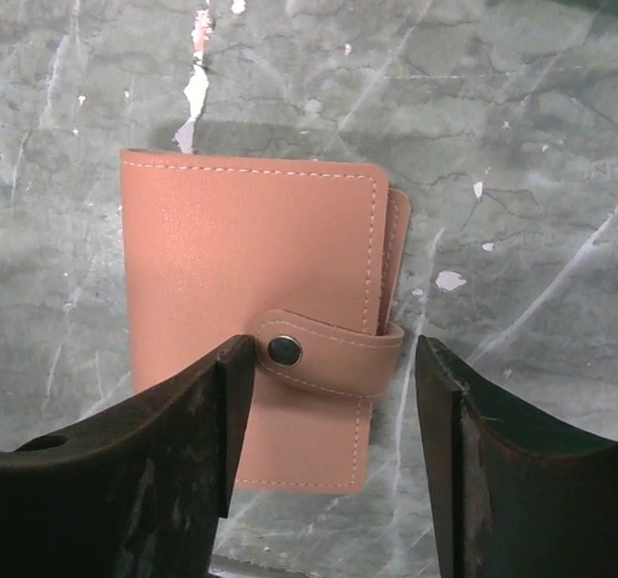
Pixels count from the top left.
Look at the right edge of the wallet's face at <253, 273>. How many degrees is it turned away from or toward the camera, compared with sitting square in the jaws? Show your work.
Normal (right, down, forward): (-0.12, 0.37, -0.92)
Line between the fingertips: (1.00, 0.00, -0.09)
Result: 2 deg toward
